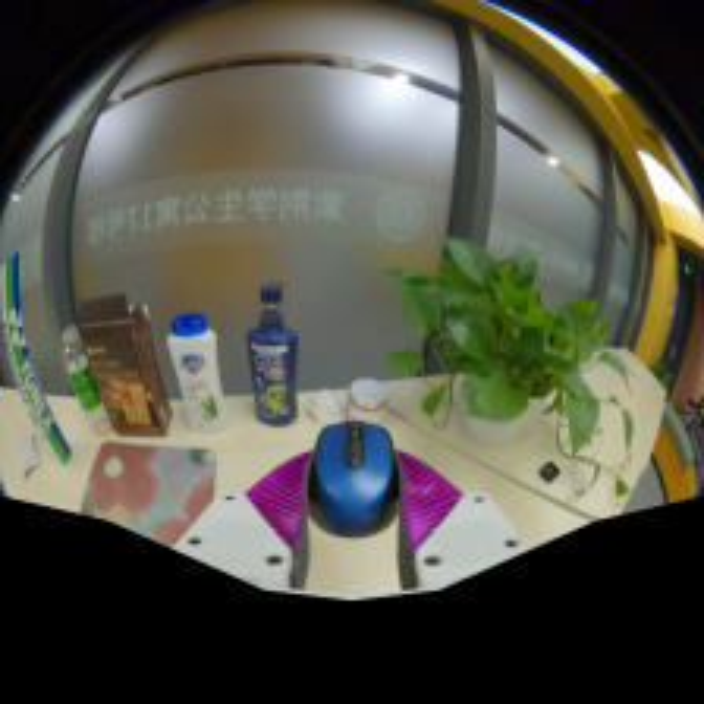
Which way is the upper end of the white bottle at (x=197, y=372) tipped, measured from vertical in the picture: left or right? left
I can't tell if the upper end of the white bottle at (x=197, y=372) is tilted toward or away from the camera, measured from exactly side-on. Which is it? toward
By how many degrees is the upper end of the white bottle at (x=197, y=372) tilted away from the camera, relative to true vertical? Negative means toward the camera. 3
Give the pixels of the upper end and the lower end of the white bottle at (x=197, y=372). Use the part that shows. (x=187, y=314) and (x=212, y=430)
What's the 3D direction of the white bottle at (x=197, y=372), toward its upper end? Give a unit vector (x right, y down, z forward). x=0.07, y=-0.90, z=-0.43
